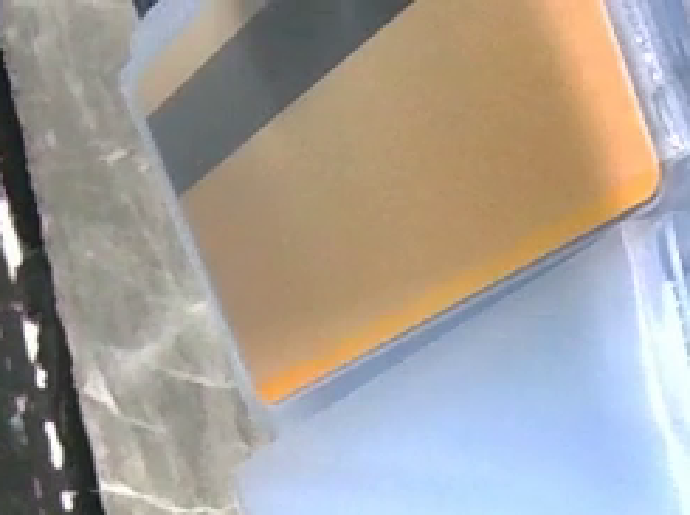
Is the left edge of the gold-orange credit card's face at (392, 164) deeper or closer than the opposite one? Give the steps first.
Normal (right, down, forward): [-0.71, 0.10, -0.69]
Result: deeper
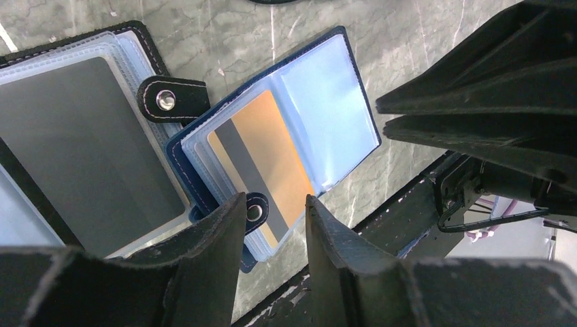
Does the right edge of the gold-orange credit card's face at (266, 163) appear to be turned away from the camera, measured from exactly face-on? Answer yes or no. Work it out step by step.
Normal (right, down, forward): [0.74, 0.06, -0.67]
Result: yes
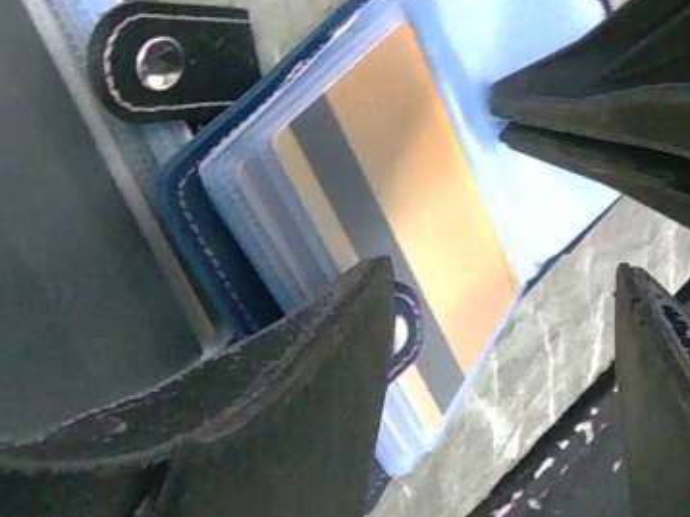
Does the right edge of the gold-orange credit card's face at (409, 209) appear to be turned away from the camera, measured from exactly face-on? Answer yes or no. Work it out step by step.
Normal (right, down, forward): [0.74, 0.02, -0.67]
Result: yes
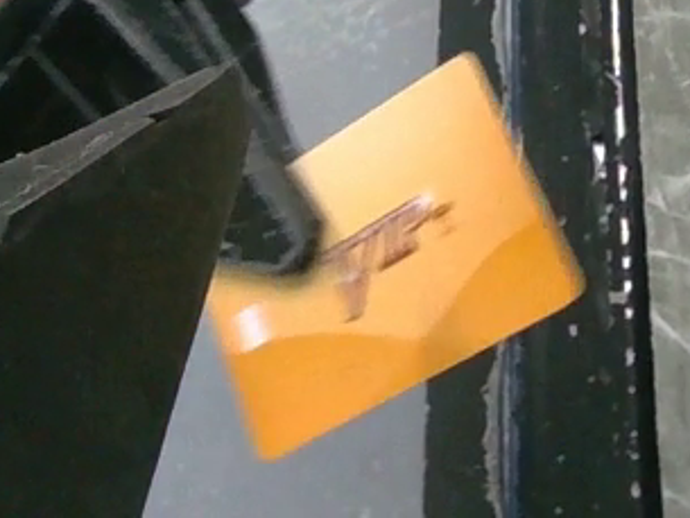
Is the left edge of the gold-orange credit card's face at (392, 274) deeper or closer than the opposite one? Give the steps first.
Normal (right, down, forward): [-0.58, 0.10, -0.81]
Result: deeper
